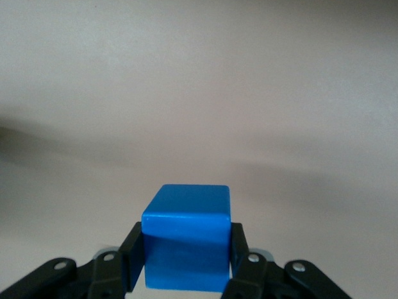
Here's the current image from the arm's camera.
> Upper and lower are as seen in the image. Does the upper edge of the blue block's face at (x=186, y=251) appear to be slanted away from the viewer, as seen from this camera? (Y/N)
N
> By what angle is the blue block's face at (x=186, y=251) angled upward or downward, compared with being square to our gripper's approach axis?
down by 2 degrees
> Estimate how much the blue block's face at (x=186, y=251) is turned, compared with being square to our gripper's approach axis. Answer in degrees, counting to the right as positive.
-4
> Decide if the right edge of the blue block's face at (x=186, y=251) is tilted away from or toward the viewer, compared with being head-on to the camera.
toward
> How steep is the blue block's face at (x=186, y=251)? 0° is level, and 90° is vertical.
5 degrees
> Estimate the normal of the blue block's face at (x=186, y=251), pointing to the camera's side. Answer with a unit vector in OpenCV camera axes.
[-0.10, 0.17, -0.98]
